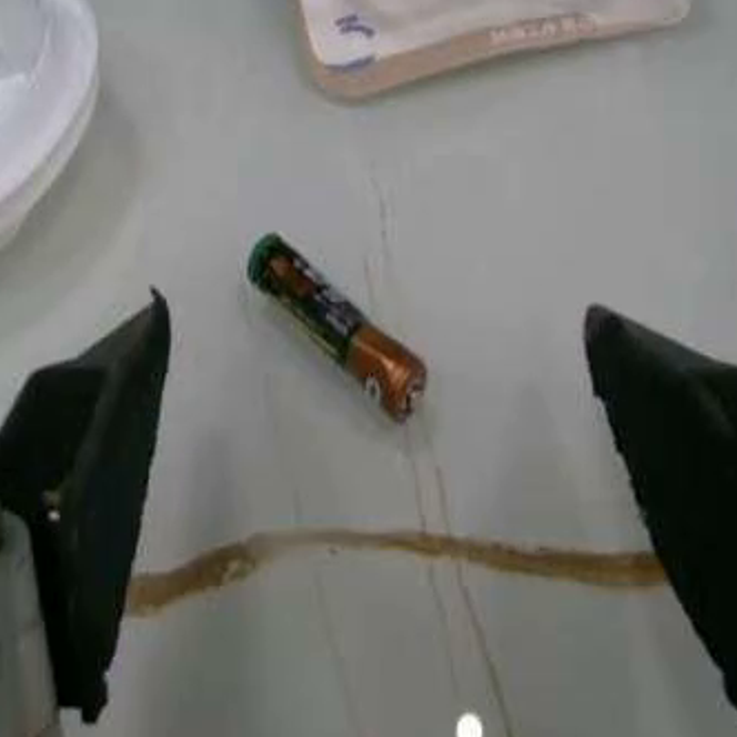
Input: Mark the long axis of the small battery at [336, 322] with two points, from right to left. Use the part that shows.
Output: [418, 401] and [254, 244]
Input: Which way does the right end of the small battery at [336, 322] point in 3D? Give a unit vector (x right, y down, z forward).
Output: x=0.72, y=0.53, z=-0.45
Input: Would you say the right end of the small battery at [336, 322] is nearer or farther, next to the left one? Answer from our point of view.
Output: nearer
